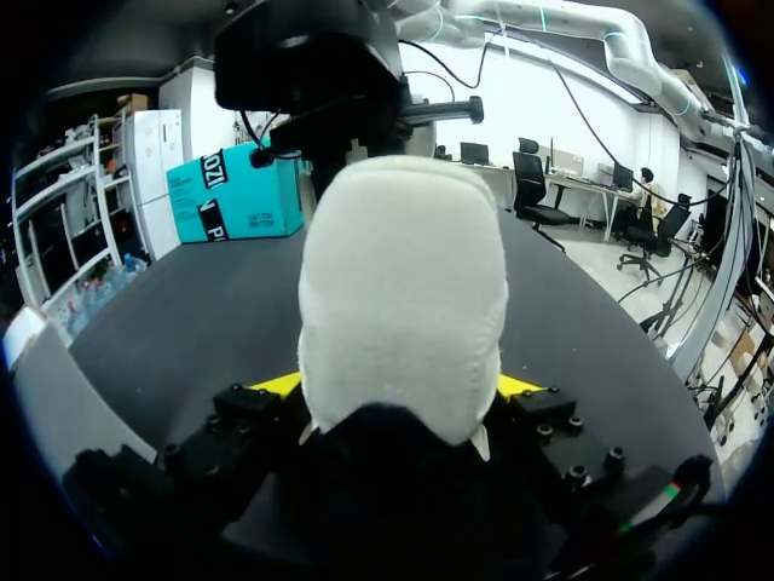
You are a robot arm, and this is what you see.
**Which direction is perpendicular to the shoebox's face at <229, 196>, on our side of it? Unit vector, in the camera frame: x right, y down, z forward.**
[-0.08, 0.55, -0.83]

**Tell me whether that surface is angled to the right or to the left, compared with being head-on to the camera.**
To the left

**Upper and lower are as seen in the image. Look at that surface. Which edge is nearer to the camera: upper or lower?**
The upper edge

